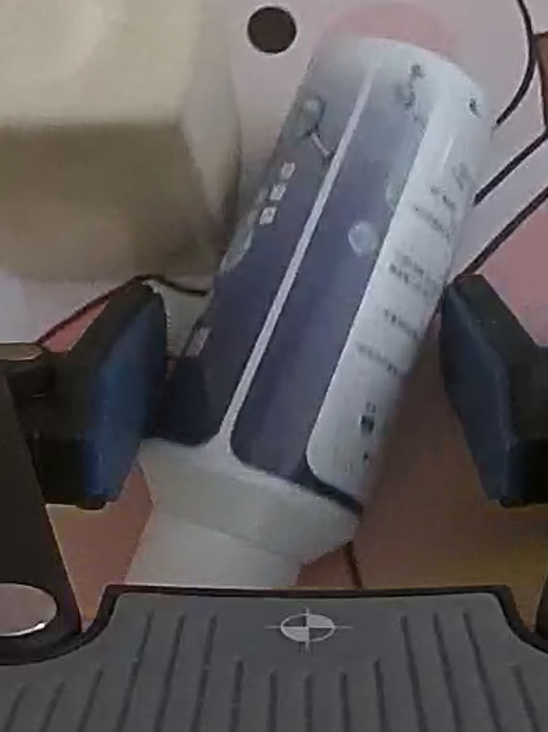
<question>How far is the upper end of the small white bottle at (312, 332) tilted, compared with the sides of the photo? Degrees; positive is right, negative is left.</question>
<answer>23</answer>
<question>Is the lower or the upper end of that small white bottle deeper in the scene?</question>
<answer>the upper end</answer>
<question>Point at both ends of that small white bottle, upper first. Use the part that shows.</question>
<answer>(426, 51) and (193, 609)</answer>
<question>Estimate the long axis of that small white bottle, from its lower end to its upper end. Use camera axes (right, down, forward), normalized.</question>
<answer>[0.38, -0.90, 0.20]</answer>
